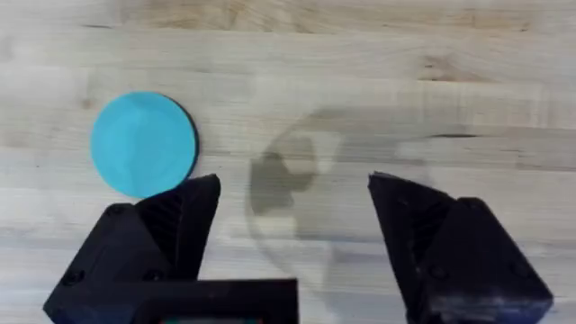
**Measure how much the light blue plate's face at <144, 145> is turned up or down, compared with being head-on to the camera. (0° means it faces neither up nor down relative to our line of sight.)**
0°

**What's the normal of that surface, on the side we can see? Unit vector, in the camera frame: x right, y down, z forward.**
x=-0.05, y=0.05, z=-1.00

